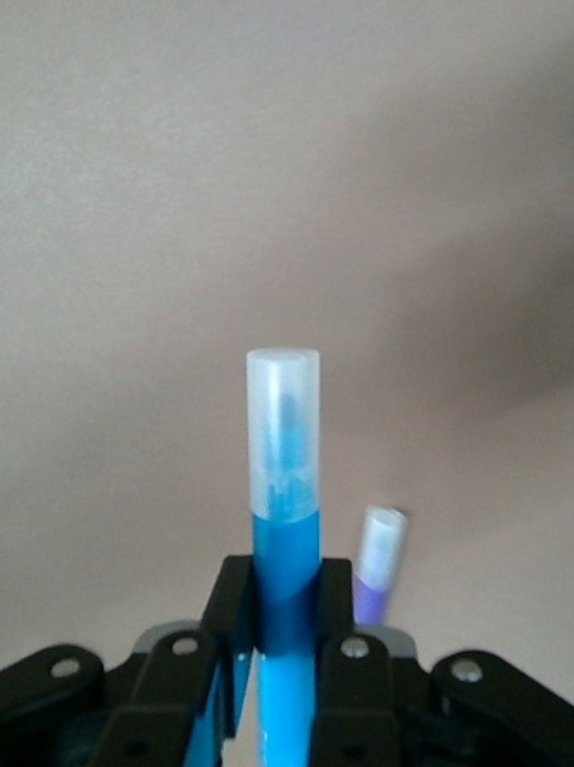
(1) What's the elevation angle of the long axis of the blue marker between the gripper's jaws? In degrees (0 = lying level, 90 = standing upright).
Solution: 12°
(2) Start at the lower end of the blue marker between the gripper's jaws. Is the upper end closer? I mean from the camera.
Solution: Yes
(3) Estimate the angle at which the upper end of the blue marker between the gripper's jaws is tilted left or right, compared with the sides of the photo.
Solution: 1° left
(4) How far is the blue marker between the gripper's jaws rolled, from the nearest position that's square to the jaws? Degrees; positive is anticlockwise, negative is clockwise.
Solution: 0
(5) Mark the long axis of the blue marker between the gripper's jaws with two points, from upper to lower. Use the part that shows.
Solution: x=282, y=348 and x=291, y=766
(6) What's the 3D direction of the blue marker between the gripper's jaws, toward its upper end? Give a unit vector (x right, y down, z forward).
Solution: (-0.02, -0.98, -0.21)
